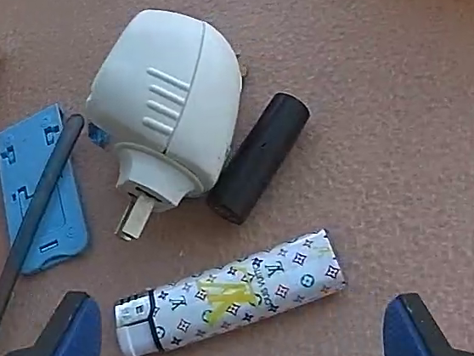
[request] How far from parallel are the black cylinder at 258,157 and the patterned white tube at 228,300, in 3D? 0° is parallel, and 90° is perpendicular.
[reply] 43°
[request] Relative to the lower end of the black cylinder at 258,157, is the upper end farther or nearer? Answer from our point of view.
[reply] farther
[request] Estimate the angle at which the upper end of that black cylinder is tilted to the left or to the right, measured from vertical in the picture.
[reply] right by 31°
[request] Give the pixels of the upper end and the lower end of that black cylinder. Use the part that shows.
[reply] 295,96 and 222,218
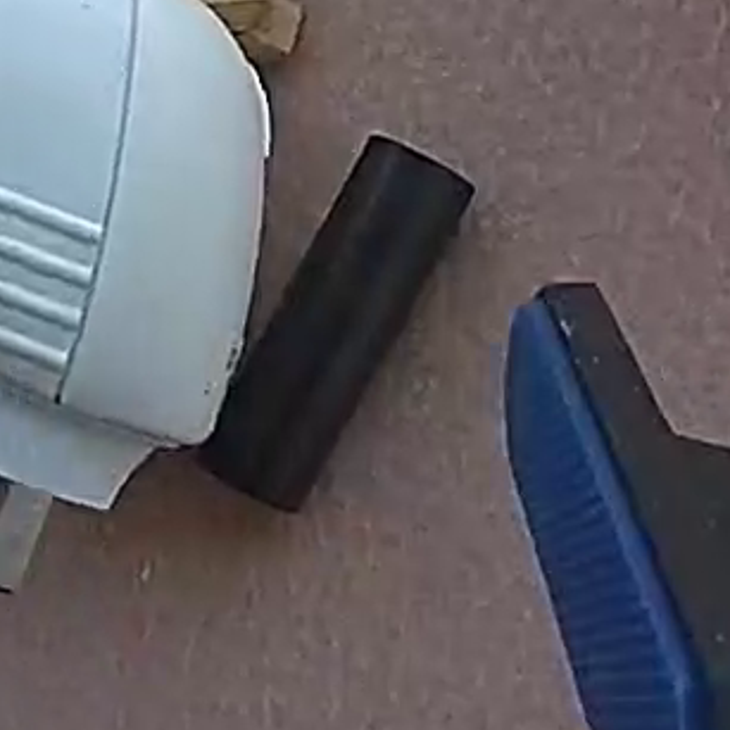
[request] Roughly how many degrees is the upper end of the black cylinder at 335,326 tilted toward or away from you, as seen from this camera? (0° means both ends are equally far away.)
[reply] 0°
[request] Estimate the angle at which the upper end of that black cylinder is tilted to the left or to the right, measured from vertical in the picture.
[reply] right by 28°
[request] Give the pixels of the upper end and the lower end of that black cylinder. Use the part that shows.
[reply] 422,156 and 245,494
